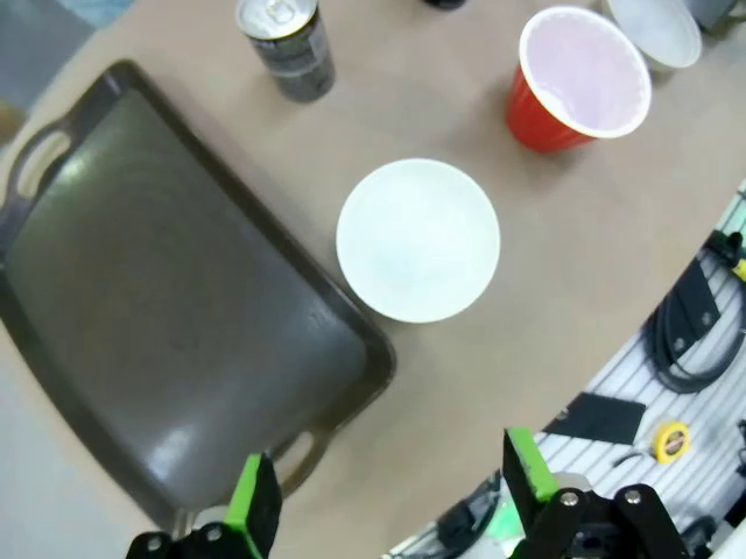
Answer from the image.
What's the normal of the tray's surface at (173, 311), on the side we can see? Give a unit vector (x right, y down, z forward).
[0.00, 0.01, -1.00]

